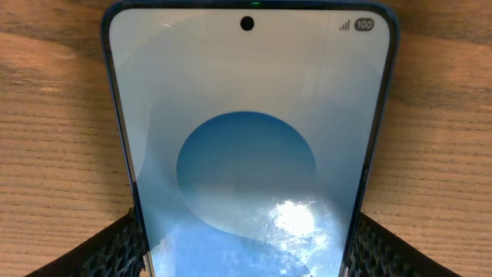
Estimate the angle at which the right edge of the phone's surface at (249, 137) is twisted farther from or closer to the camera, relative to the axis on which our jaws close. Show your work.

Normal (right, down, forward): x=-0.03, y=0.40, z=-0.92
Line between the fingertips: x=1.00, y=0.01, z=-0.01
Result: Closer to the camera by 1 degree.

